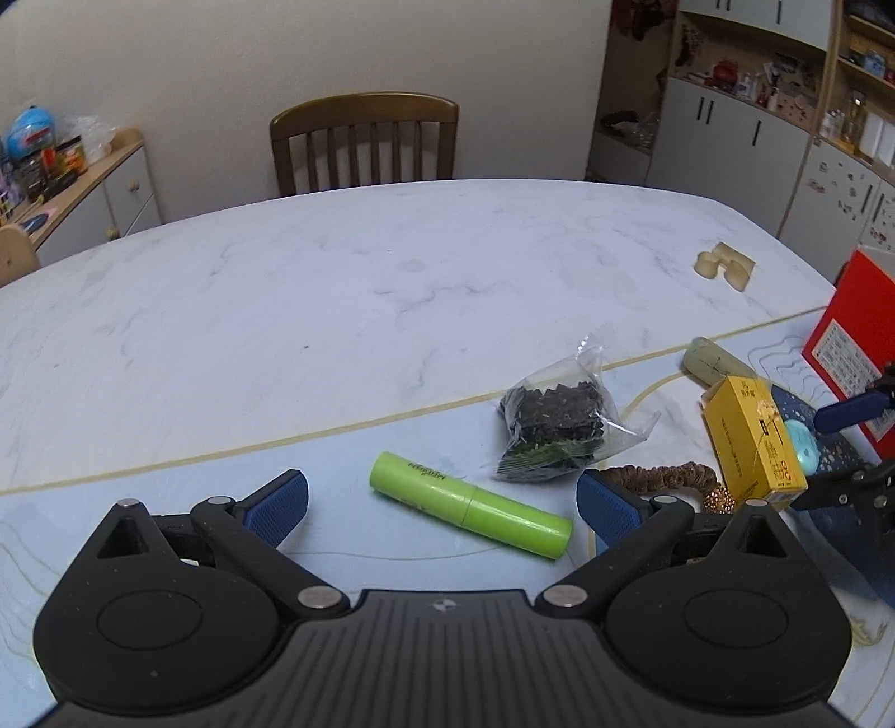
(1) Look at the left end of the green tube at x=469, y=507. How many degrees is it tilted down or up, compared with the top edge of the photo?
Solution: 21 degrees up
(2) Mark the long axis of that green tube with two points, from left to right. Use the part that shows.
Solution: x=372, y=468 and x=568, y=542
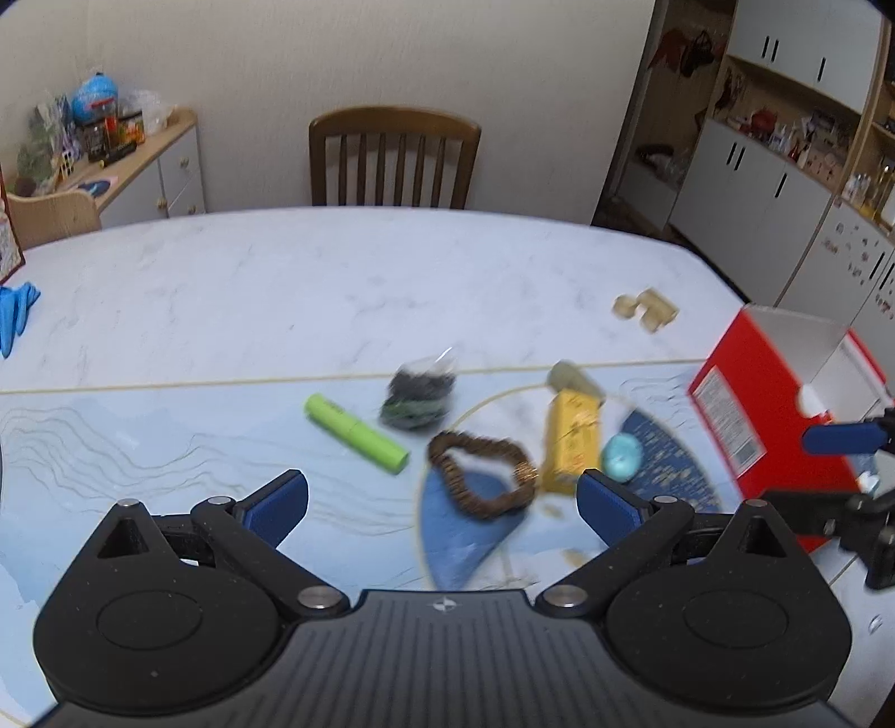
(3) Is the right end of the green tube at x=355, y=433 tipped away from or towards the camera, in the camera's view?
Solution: Towards
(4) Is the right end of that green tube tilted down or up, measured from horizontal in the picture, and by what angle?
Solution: 33 degrees down
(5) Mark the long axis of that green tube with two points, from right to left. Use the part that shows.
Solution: x=405, y=465 and x=306, y=400
